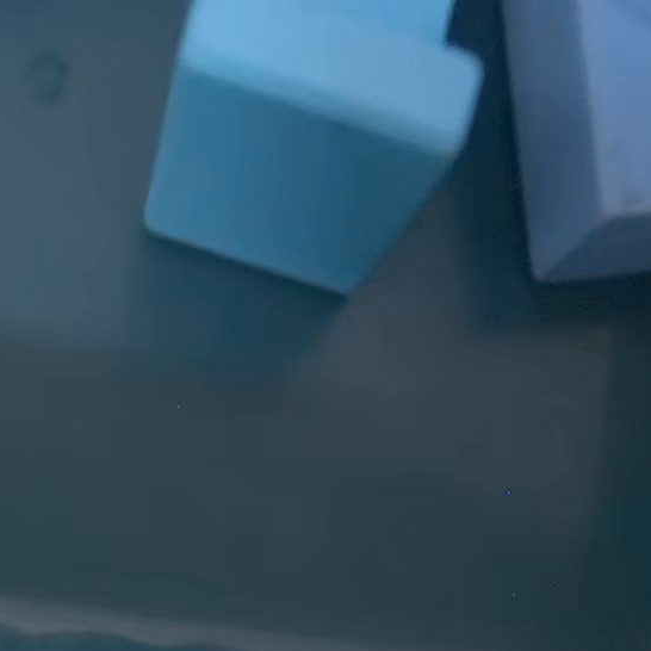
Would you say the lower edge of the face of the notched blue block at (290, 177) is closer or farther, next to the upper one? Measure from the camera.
farther

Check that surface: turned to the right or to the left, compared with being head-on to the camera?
to the left

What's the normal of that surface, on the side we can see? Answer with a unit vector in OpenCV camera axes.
[-0.15, 0.82, -0.55]

